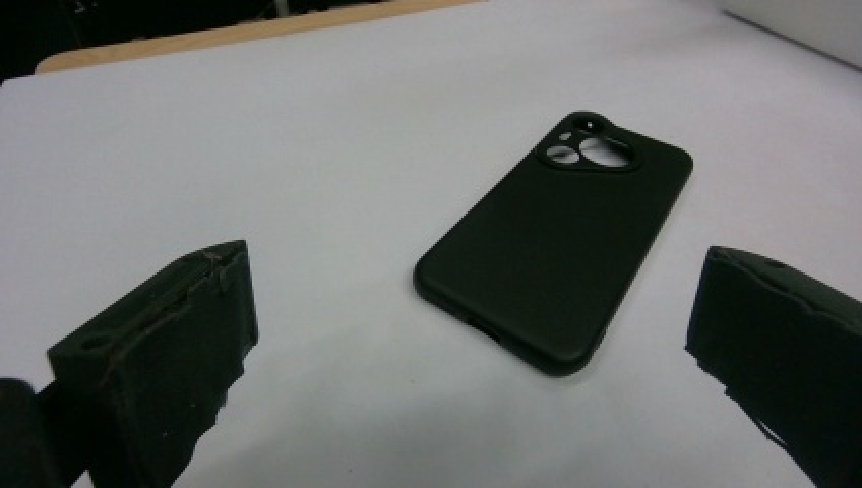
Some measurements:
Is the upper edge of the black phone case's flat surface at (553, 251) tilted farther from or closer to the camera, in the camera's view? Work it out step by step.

Normal (right, down, forward): [0.01, -0.68, -0.73]
Result: farther from the camera

